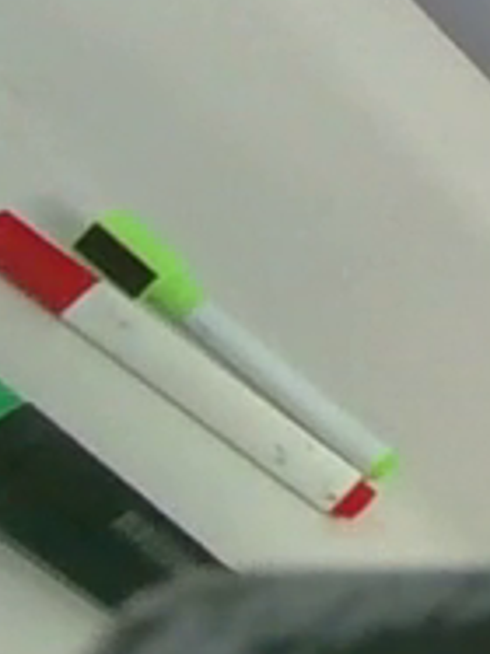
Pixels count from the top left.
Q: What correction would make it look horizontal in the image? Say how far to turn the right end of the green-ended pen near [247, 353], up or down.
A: turn it 40° up
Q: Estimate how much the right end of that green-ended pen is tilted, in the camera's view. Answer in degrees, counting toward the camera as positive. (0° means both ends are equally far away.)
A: 6
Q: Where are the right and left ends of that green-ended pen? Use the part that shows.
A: [391, 473] and [92, 225]
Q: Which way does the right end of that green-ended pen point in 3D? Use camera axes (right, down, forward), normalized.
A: [0.71, 0.70, -0.11]
